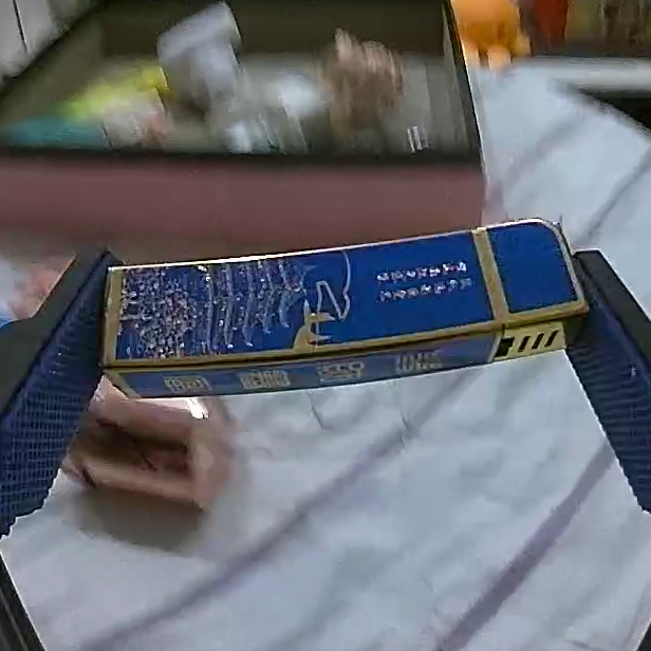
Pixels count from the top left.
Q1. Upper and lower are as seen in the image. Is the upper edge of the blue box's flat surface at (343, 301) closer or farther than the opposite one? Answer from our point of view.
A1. Farther.

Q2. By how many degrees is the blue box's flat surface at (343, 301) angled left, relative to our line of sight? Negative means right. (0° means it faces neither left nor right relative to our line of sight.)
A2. 1

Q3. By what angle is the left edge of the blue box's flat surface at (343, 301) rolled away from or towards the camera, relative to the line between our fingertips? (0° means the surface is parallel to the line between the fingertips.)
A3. Away from the camera by 2 deg.

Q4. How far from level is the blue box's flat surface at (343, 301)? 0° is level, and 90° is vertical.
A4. 19 deg.

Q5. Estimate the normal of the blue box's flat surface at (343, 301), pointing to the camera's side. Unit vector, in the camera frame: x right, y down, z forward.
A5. (-0.04, -0.38, -0.92)

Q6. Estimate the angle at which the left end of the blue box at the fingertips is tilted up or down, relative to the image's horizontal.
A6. Down by 6 deg.

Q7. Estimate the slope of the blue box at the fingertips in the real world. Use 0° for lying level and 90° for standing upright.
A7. 1 deg.

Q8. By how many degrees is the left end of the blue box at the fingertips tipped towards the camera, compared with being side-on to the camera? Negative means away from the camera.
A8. 2

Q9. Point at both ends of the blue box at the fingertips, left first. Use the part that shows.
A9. (96, 334) and (584, 283)

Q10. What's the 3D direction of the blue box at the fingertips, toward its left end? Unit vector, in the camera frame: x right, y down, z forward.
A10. (-0.99, 0.10, -0.01)

